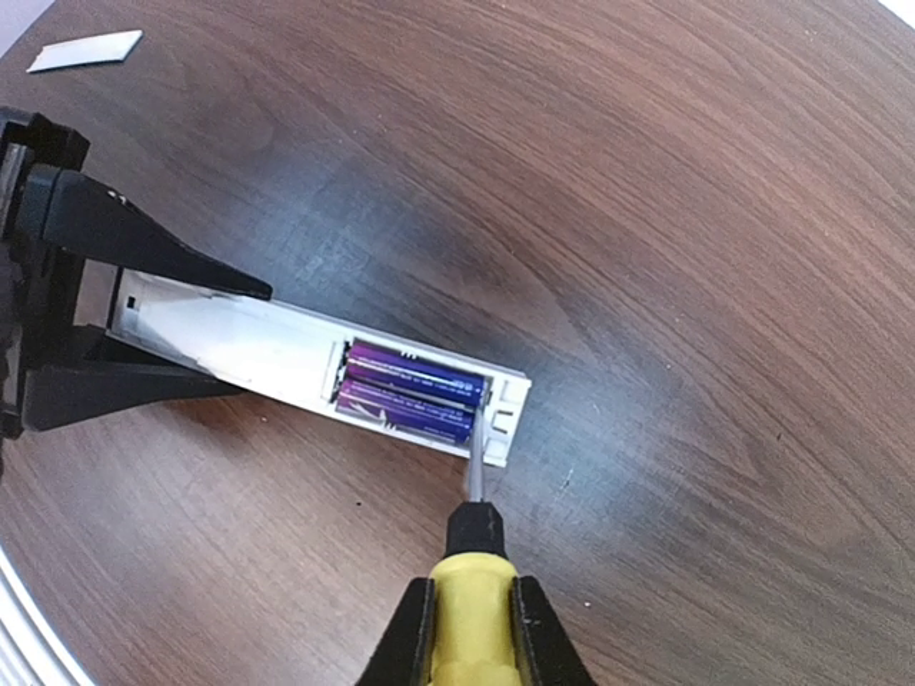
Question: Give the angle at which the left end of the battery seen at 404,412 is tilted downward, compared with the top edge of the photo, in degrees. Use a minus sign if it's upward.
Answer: -15

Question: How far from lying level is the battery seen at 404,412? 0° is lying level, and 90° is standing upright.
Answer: 8°

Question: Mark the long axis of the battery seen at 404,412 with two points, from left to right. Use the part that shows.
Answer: 337,393 and 471,429

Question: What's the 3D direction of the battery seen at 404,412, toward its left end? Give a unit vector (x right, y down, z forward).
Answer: x=-0.97, y=-0.26, z=-0.02

